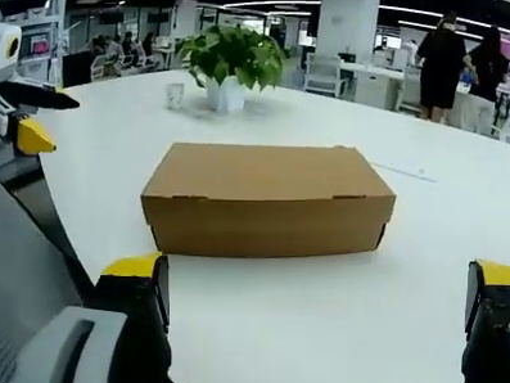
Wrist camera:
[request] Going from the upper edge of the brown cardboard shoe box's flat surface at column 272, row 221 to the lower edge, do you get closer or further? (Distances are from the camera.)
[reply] Further
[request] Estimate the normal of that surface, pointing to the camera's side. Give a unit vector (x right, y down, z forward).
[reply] [0.00, 0.55, -0.84]
